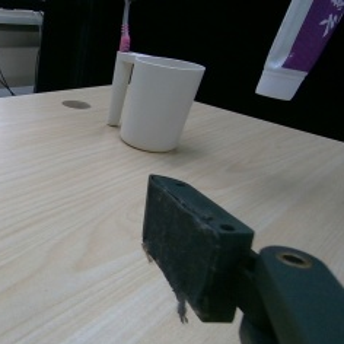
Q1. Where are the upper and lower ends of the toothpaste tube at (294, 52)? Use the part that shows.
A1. (319, 0) and (273, 97)

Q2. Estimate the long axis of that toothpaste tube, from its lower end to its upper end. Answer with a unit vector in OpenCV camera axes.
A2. (0.29, -0.90, -0.33)

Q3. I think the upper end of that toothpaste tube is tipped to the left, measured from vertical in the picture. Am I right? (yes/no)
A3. No.

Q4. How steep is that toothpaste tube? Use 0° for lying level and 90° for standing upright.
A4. 85 degrees.

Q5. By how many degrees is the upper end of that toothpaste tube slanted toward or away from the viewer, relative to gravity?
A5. Away by 5 degrees.

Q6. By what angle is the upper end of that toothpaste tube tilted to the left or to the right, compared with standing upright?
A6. 0 degrees.

